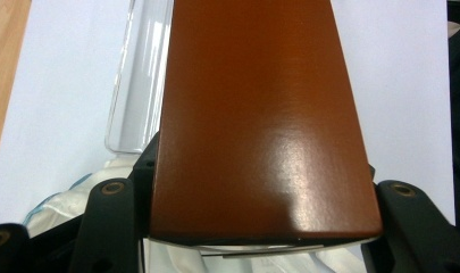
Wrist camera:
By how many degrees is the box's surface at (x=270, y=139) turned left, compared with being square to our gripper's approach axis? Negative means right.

1

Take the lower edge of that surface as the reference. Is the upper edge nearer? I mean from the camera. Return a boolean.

false

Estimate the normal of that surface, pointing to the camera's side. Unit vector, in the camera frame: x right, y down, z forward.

x=0.02, y=-0.32, z=-0.95

